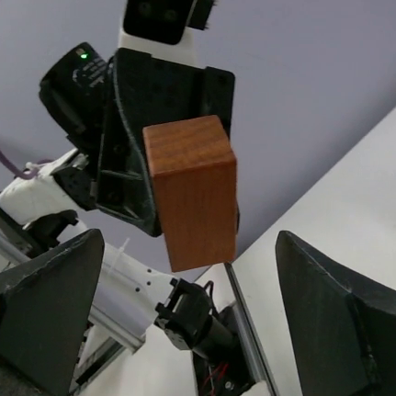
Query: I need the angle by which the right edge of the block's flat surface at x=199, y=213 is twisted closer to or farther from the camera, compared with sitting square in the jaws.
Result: Farther by 10 deg
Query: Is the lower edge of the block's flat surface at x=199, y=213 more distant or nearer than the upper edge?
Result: More distant
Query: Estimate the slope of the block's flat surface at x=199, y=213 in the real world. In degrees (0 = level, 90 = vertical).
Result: 67 deg
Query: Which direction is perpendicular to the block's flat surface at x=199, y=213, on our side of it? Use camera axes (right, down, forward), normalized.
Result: (0.16, 0.67, -0.73)
